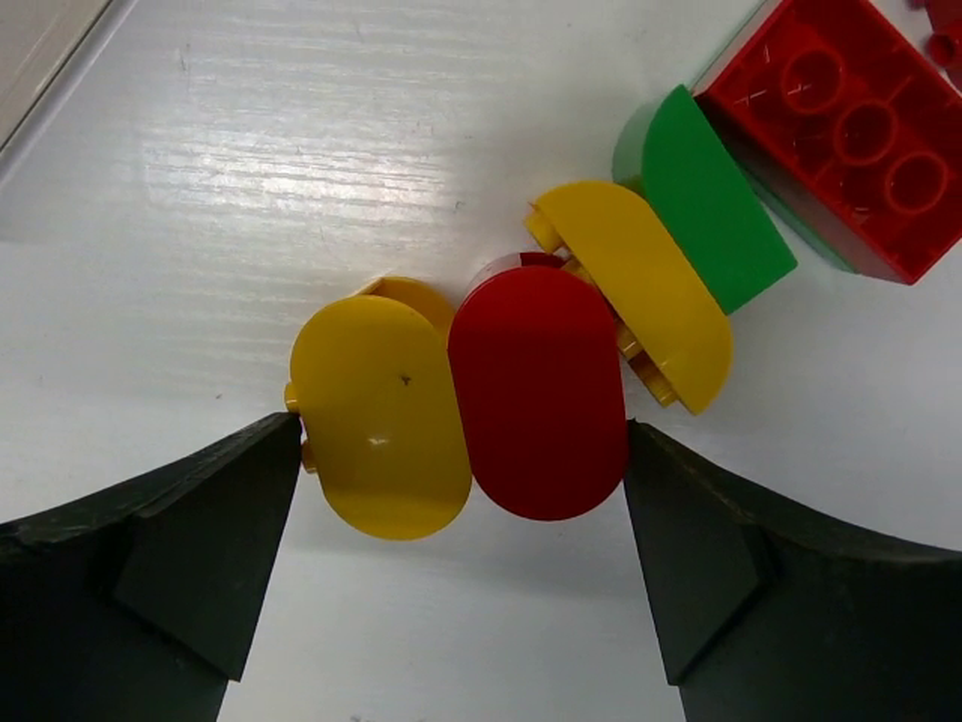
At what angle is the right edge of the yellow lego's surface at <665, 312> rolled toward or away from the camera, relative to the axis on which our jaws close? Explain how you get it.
Normal (right, down, forward): (0.08, 0.20, -0.98)
Line between the fingertips: (1.00, 0.01, -0.01)
Result: 5 deg away

